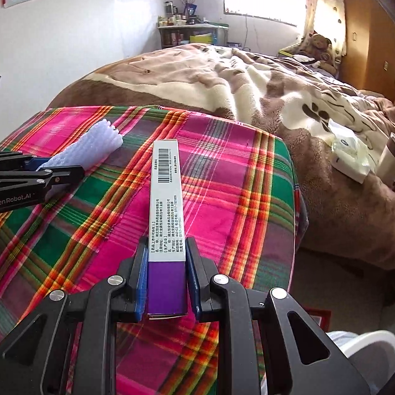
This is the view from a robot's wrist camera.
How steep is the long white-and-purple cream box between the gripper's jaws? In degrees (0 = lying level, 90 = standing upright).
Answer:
6°
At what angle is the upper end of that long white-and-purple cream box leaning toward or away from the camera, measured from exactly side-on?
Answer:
28° away from the camera
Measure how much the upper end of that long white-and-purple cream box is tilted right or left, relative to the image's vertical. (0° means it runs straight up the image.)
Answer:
2° left
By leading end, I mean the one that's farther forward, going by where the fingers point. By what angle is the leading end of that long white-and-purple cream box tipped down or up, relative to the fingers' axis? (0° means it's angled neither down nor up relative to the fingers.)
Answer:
43° up
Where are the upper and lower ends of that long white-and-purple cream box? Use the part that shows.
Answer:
x=164, y=139 and x=169, y=318
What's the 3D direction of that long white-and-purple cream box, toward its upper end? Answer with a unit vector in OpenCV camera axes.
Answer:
(-0.11, -0.85, 0.52)
